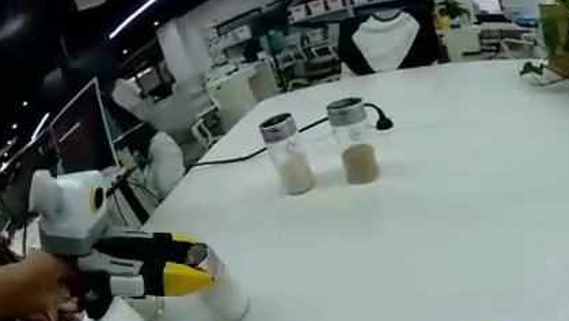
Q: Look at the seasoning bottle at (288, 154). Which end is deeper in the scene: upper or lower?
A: lower
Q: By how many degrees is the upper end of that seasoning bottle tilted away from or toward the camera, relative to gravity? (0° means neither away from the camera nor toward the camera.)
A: 2° away
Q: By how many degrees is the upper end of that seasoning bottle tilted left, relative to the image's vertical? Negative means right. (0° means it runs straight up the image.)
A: 24
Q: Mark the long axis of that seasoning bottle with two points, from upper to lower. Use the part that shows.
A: (272, 117) and (305, 191)
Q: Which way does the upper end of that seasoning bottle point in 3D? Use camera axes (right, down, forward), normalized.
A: [-0.39, -0.85, -0.36]
